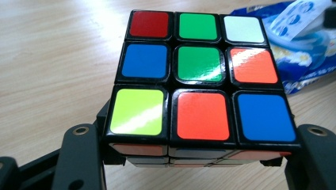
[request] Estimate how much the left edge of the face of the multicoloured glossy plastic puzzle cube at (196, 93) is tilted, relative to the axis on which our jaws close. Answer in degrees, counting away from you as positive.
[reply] -1
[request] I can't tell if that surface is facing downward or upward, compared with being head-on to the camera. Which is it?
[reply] upward
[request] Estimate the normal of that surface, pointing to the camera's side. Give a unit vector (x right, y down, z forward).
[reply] x=0.01, y=-0.45, z=-0.89
